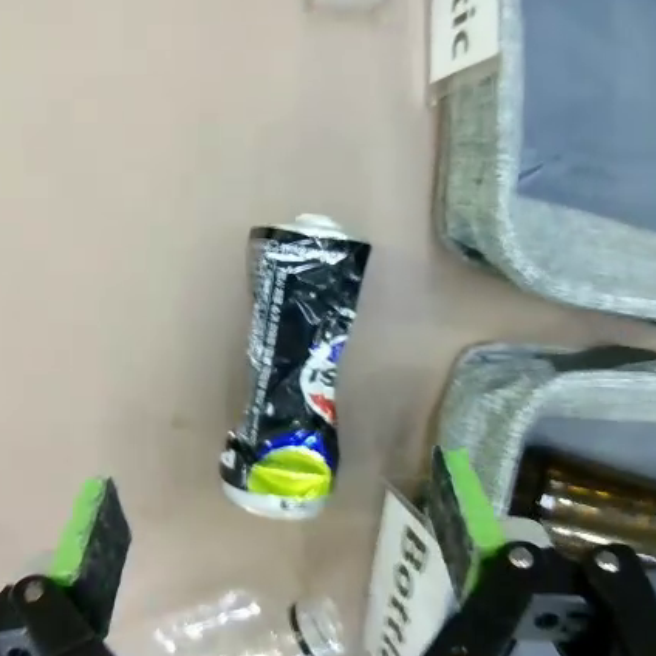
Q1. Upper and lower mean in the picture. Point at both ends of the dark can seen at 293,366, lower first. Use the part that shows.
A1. 275,517 and 308,215

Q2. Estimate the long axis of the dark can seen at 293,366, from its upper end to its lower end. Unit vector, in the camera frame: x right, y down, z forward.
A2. x=-0.11, y=0.98, z=0.16

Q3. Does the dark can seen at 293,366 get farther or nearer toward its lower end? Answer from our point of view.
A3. Farther.

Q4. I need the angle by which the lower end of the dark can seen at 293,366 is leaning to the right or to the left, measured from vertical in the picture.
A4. Left by 6 degrees.

